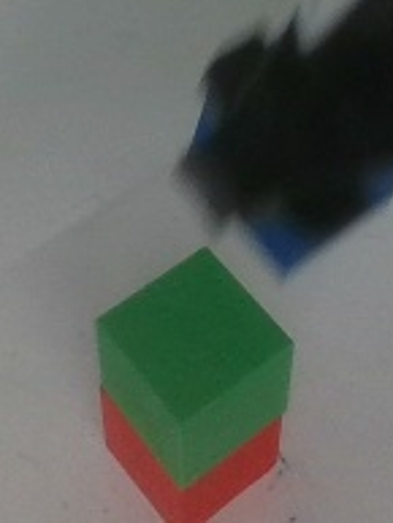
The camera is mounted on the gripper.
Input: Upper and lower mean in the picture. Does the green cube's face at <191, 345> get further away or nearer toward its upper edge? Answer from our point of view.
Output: Further away.
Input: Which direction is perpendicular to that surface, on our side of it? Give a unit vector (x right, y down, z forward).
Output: x=0.04, y=-0.48, z=-0.88
